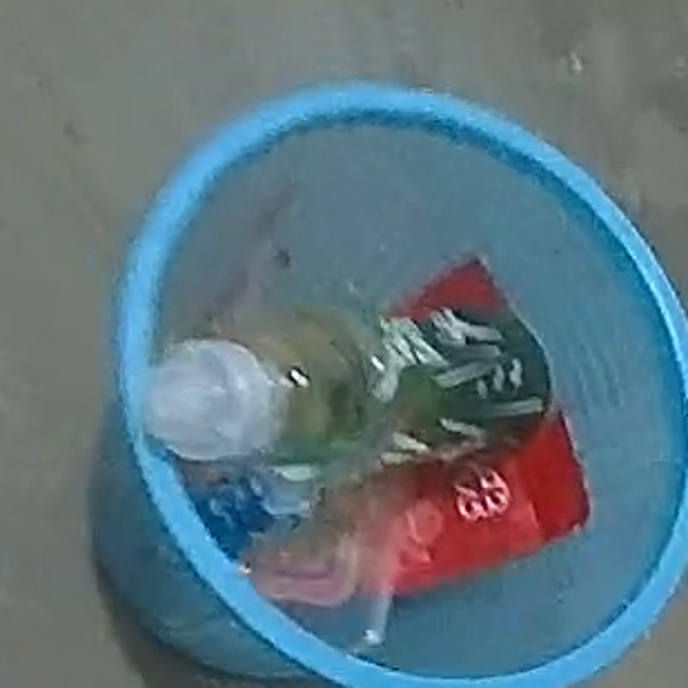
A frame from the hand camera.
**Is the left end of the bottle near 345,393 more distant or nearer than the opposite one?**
Nearer.

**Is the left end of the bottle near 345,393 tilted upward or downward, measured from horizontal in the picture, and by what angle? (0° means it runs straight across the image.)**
Down by 4°.

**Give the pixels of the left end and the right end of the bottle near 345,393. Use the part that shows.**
139,404 and 552,379

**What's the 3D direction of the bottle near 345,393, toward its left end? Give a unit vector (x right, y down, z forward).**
[-0.70, 0.02, -0.72]

